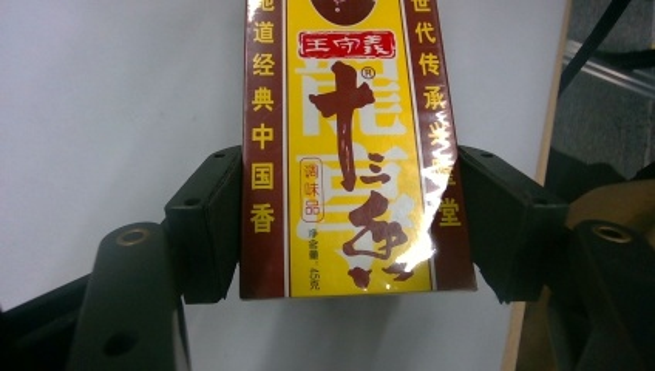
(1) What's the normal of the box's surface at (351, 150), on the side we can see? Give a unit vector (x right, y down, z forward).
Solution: x=0.03, y=-0.30, z=-0.95
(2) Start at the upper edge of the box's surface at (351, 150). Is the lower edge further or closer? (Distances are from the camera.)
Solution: Closer.
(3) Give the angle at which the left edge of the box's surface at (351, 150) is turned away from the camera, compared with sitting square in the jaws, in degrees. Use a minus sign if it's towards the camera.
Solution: -2
